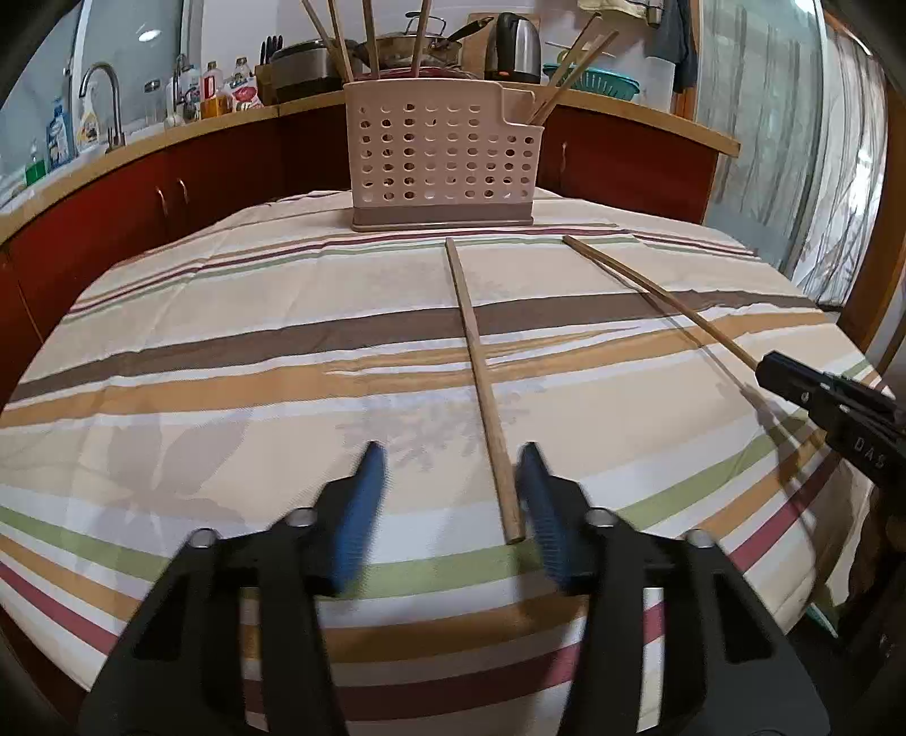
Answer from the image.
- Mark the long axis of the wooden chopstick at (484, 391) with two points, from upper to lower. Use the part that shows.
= (448, 239) and (517, 543)
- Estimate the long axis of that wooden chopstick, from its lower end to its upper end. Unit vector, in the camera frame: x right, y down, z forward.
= x=-0.10, y=-0.69, z=0.71
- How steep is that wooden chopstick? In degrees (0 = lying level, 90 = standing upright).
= 1°.
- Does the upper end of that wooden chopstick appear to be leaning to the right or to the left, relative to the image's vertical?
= To the left.
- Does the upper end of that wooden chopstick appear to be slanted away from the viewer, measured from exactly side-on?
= Yes.
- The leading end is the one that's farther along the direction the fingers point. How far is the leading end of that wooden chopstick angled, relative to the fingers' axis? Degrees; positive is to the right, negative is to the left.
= -7
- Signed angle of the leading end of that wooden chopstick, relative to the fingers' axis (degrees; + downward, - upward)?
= -28
